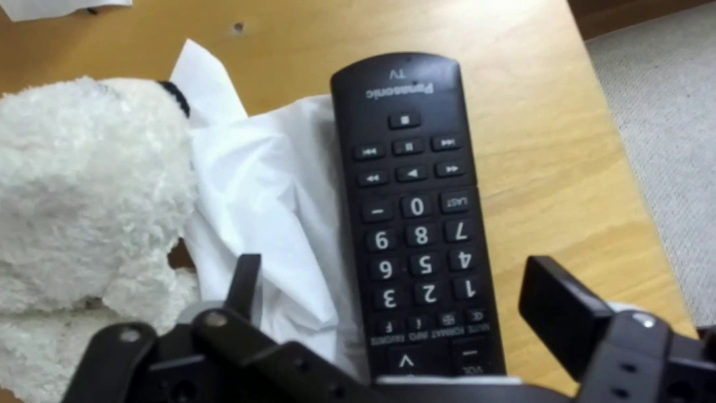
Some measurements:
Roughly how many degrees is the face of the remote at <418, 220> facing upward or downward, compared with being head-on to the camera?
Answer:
Upward by 5 deg.
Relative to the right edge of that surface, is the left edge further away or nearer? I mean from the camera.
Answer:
Nearer.
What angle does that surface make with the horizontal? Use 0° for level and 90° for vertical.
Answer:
1 deg.
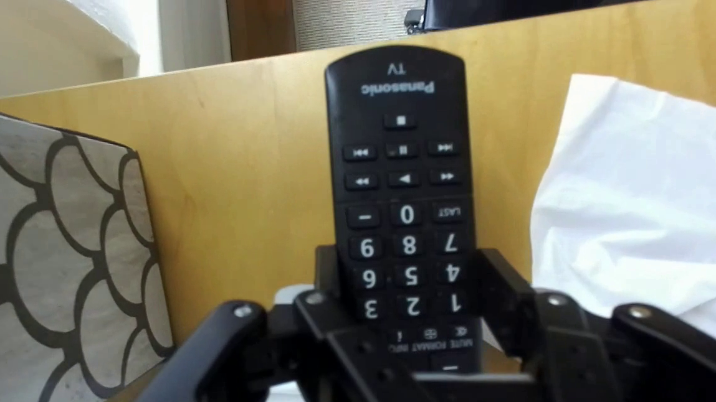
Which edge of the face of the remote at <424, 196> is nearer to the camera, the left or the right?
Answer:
The left edge.
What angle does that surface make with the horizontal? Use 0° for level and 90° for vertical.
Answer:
8 deg.
